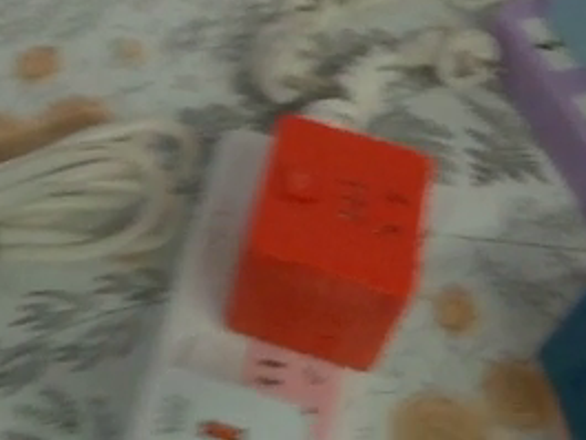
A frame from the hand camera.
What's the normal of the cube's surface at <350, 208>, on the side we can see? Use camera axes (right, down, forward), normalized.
(0.18, -0.50, -0.85)
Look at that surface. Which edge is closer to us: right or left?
Left.
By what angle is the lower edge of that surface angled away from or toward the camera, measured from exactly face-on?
31 deg toward.
